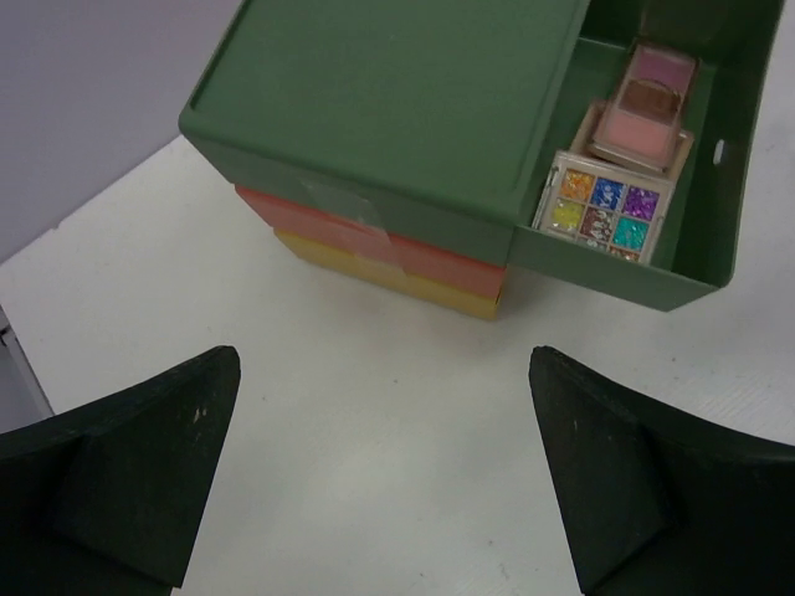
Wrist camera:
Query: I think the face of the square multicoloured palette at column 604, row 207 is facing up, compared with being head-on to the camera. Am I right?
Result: yep
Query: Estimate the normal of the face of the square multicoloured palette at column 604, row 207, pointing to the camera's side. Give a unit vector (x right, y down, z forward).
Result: x=-0.16, y=-0.08, z=-0.98
